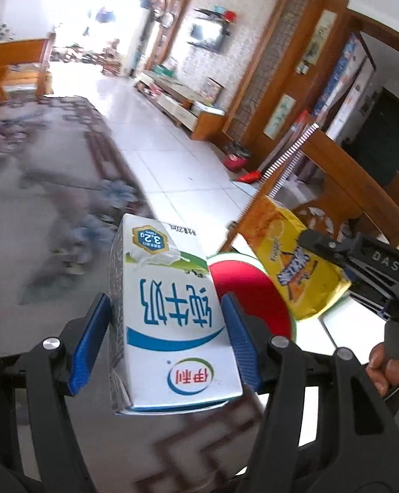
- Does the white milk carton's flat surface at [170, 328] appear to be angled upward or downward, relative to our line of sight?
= upward
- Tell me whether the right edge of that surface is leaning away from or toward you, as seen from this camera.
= away from me
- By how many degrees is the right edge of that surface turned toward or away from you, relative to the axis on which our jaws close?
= away from me by 19 degrees
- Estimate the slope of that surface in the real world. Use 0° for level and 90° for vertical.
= 4 degrees
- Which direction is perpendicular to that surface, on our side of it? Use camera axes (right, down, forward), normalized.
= [0.42, -0.64, -0.64]
